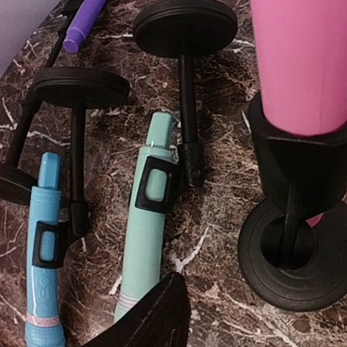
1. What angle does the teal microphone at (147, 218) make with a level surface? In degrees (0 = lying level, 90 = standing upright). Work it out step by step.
Ends: lower (133, 323); upper (170, 114)
Axis, upper to lower (right, down, forward): [-0.21, 0.97, -0.12]
Up: [-0.37, -0.29, -0.89]
Result: 5°
